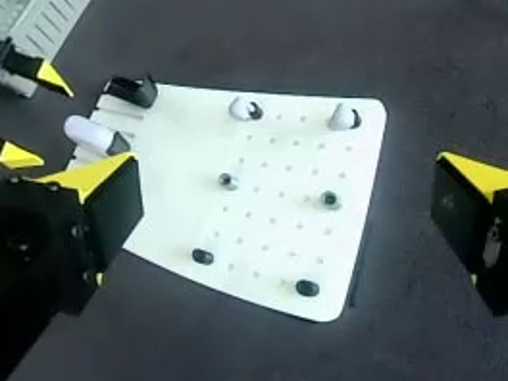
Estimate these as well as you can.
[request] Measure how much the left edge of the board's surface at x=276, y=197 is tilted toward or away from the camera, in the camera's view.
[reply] away by 24 deg
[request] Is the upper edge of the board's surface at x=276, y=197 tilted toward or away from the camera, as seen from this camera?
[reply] away
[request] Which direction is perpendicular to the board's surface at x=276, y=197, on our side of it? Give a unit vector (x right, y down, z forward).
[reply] [-0.44, -0.30, -0.85]
